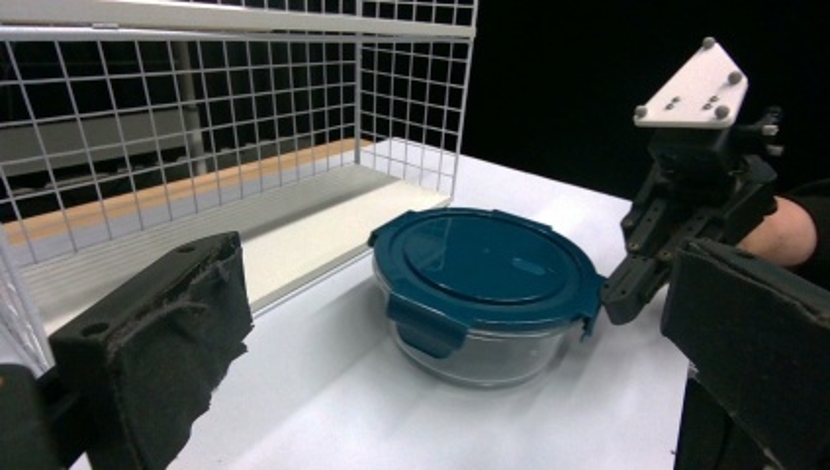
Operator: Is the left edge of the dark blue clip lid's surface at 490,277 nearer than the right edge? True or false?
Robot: True
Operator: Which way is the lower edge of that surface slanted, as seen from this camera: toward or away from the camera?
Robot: Toward the camera
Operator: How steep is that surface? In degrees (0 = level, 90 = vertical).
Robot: 1 deg
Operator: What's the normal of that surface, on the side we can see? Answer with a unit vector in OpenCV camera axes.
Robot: x=0.10, y=-0.87, z=-0.48
